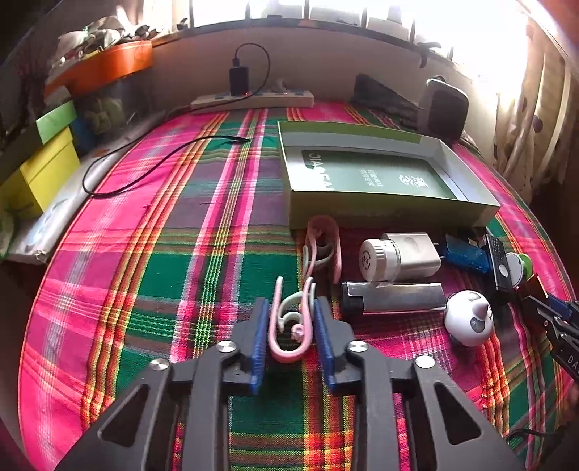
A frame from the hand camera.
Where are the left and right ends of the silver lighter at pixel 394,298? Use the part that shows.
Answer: 342,299 and 446,296
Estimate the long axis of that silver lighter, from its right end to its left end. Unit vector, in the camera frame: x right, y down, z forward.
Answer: [-1.00, -0.06, -0.03]
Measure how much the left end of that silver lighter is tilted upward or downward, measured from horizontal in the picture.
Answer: Down by 2°.
